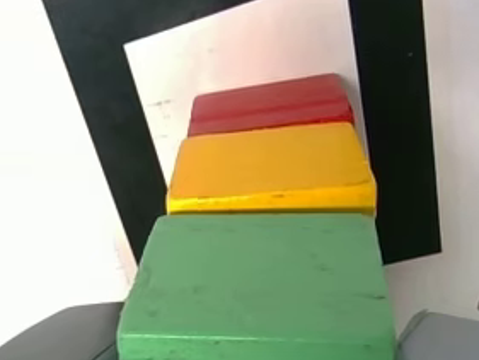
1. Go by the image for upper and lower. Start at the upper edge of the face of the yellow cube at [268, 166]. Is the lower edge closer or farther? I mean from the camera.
closer
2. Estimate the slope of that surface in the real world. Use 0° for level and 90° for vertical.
89 degrees
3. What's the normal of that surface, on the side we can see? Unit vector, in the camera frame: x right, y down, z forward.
(-0.05, -0.93, -0.37)
